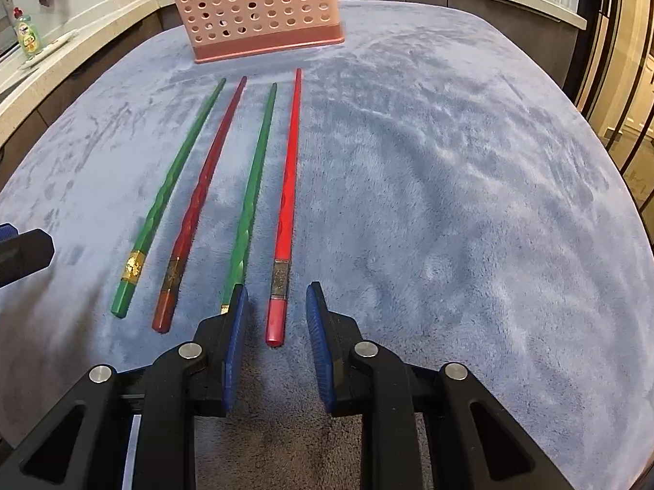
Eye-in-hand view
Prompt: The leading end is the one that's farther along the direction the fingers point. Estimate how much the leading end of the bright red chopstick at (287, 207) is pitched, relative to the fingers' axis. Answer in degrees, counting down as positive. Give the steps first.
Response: Ends: upper (298, 69); lower (274, 346)
Axis, lower to upper (right, down, forward): x=0.00, y=-0.85, z=0.53
Fingers: x=-0.16, y=-0.34, z=0.93
Result: -39

